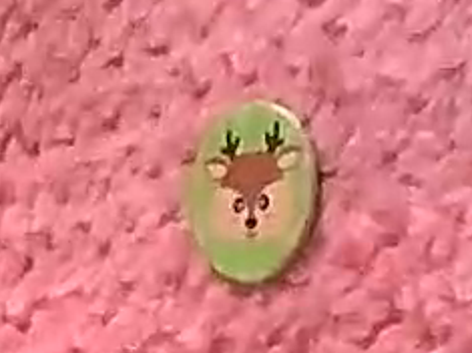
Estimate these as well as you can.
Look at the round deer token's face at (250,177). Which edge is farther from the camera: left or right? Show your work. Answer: Normal (right, down, forward): x=-0.59, y=-0.17, z=-0.79
Result: Left
